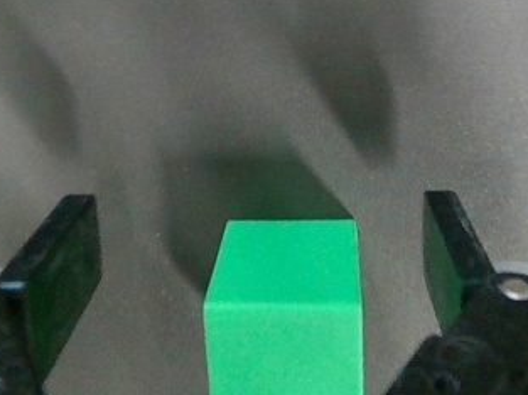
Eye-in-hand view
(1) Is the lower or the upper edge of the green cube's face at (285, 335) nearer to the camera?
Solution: upper
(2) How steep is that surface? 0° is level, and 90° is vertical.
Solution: 3 degrees
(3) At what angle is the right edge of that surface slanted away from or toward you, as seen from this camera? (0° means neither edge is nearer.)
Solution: toward by 4 degrees
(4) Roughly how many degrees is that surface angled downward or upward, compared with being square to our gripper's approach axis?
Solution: down by 3 degrees
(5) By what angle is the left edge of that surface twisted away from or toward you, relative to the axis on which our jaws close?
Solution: away by 2 degrees
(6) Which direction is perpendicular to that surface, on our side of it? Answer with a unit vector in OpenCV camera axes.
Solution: (-0.09, 0.42, -0.90)
